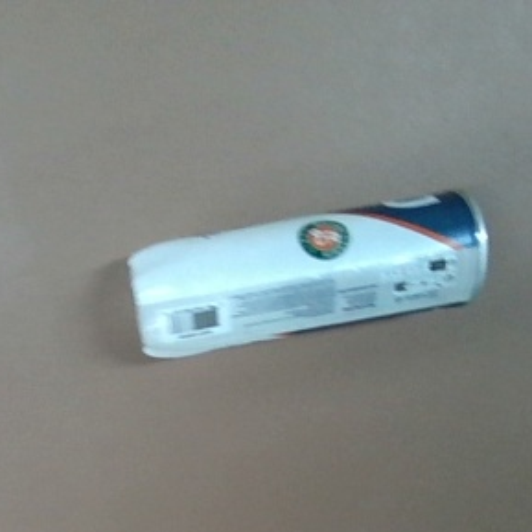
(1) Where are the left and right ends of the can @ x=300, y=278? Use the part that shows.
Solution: x=135, y=310 and x=487, y=241
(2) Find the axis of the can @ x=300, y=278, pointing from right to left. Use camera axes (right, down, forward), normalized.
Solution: (-0.97, 0.17, -0.20)
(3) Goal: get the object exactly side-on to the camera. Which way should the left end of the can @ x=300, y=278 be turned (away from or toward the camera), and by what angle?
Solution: turn it 14 degrees away from the camera
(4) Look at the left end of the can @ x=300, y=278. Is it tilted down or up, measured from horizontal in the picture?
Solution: down
